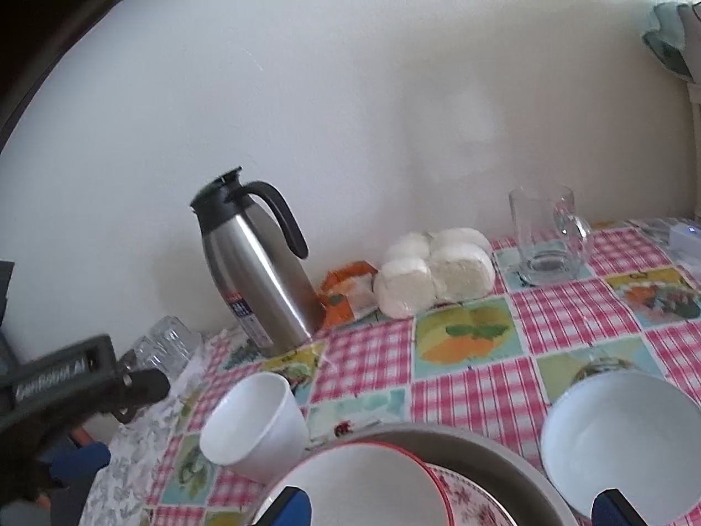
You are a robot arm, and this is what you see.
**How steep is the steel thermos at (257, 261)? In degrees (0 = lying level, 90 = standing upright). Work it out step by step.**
Ends: upper (221, 174); lower (300, 346)
Axis, lower to upper (right, down, forward): [-0.37, -0.90, -0.21]
Up: [-0.40, -0.85, -0.33]
Result: 82 degrees

